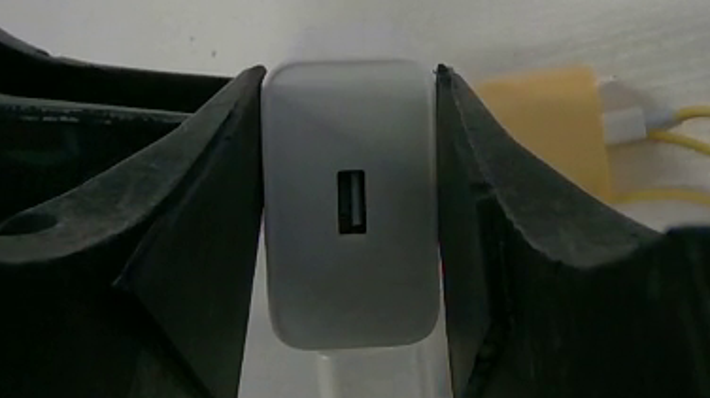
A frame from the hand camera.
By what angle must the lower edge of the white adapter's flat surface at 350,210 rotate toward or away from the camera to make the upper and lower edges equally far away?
Turn it toward the camera by 19 deg.
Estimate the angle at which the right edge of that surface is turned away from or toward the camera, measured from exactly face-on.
Toward the camera by 1 deg.
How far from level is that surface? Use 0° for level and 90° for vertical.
47 deg.
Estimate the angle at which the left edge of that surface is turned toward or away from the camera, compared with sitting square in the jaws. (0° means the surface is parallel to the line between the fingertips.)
Toward the camera by 2 deg.
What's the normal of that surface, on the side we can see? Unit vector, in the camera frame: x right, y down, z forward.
[-0.01, 0.32, -0.95]
